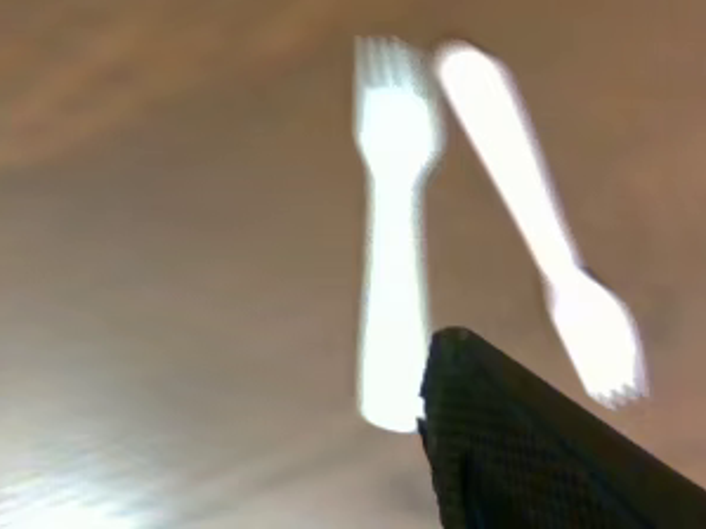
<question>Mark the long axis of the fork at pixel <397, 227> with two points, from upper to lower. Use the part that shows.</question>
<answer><402, 38> and <391, 429></answer>
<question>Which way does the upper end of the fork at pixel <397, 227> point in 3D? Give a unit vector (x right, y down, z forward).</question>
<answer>(0.05, -0.99, -0.12)</answer>
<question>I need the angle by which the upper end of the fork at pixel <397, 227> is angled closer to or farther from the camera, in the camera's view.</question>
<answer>5 deg closer to the camera</answer>
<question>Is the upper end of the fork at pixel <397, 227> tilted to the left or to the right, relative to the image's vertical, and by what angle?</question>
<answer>2 deg to the right</answer>
